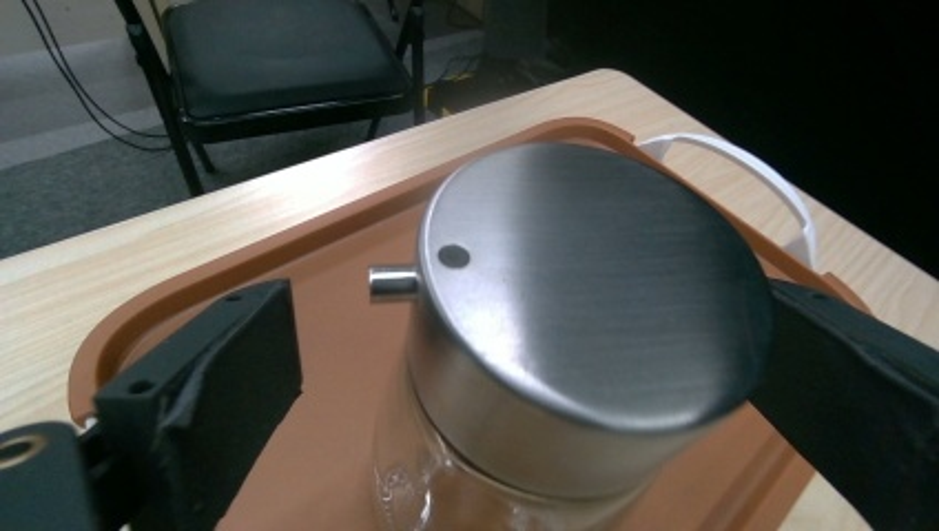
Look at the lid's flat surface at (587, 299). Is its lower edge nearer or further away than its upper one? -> Nearer.
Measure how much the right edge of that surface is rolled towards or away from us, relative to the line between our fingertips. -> 7 degrees away.
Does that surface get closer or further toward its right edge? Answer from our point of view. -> Further.
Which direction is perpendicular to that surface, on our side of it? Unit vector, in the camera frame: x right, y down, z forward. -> x=0.12, y=-0.62, z=-0.77
